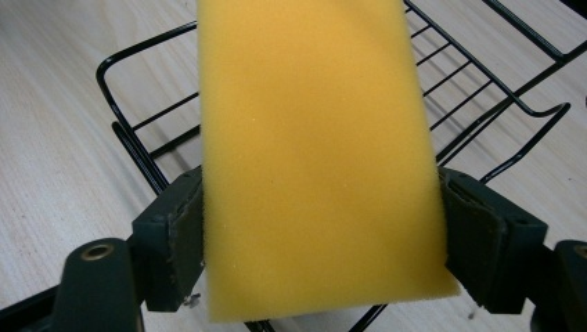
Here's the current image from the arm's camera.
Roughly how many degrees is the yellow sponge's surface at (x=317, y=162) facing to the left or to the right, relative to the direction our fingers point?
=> 0°
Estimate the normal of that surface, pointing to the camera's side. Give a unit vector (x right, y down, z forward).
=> [0.01, -0.13, -0.99]
